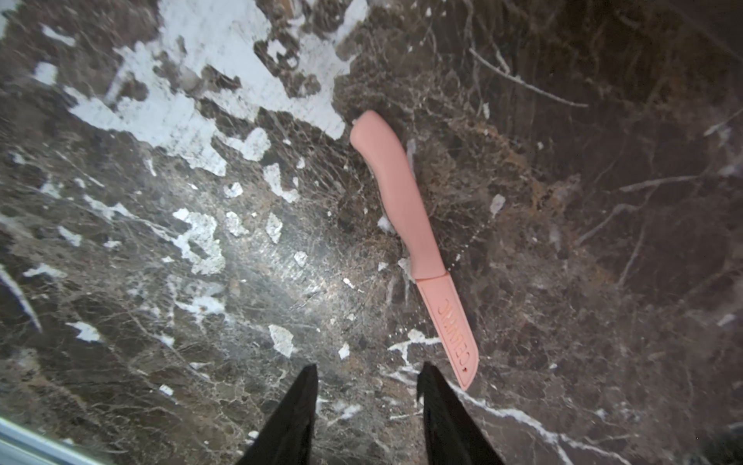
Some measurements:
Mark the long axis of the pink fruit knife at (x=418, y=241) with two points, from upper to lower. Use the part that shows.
(x=366, y=111) and (x=476, y=386)

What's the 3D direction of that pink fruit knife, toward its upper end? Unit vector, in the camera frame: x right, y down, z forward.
[-0.42, -0.84, -0.34]

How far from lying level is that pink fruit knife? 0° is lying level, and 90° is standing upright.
1 deg

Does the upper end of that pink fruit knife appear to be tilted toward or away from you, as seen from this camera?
Toward

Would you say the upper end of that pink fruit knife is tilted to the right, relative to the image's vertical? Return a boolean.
False

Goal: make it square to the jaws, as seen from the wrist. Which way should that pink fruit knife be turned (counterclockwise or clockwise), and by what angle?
Turn it 25 deg CW

